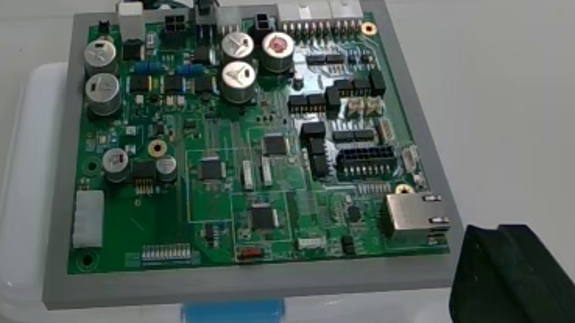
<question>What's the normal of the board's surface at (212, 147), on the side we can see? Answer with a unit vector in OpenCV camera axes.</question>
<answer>[0.10, -0.43, -0.90]</answer>
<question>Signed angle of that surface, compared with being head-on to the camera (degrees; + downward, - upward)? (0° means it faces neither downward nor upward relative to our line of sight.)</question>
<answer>-27</answer>
